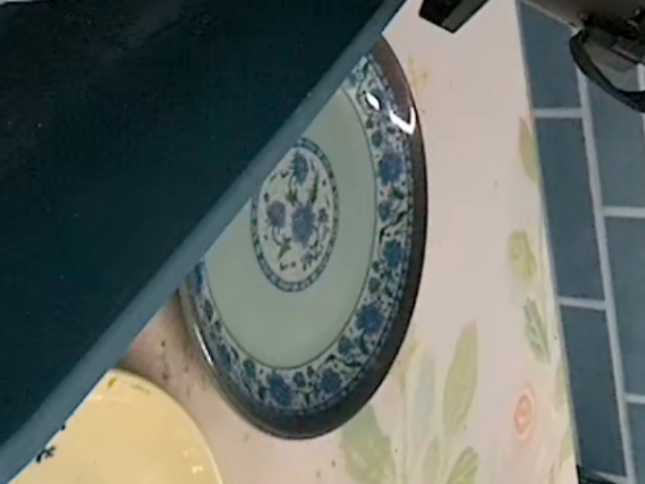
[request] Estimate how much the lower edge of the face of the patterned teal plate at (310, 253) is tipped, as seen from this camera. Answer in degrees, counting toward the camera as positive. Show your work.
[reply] Normal (right, down, forward): x=0.80, y=0.05, z=-0.60
Result: -5
